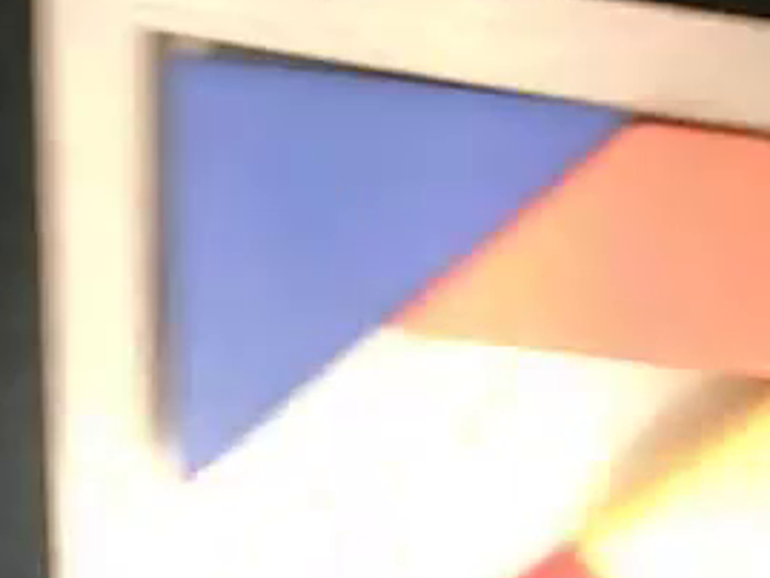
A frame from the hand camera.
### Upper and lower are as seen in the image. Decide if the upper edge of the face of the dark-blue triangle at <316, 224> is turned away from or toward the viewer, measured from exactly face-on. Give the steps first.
Normal (right, down, forward): x=-0.02, y=0.24, z=-0.97
Result: Toward the viewer.

